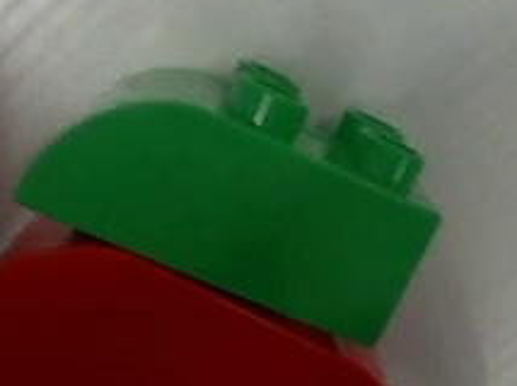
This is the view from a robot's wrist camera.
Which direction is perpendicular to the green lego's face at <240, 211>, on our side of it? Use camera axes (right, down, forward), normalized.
[0.04, 0.20, -0.98]
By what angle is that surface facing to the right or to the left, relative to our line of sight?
1 degree to the right.
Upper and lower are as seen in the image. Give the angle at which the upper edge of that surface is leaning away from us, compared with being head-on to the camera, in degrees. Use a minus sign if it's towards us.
-13
